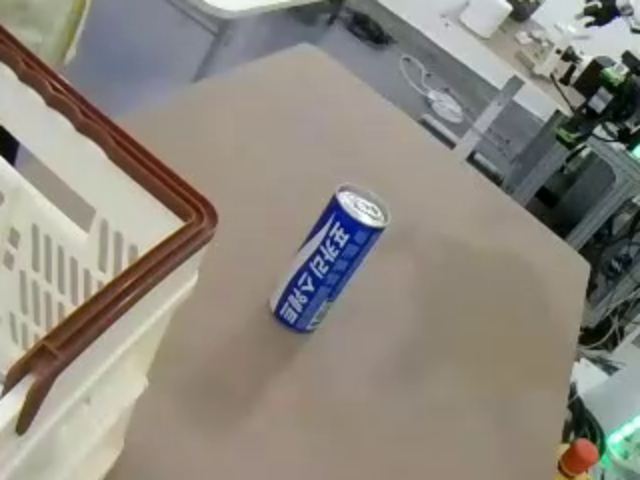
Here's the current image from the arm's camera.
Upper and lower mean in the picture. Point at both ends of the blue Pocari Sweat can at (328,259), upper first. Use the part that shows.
(371,193) and (287,326)

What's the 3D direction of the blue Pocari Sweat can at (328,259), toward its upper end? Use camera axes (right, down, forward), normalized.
x=0.47, y=-0.74, z=-0.48

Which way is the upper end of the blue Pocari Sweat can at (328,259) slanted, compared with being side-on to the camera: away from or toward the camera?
Toward

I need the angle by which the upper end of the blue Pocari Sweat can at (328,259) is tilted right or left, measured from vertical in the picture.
Right by 32 deg

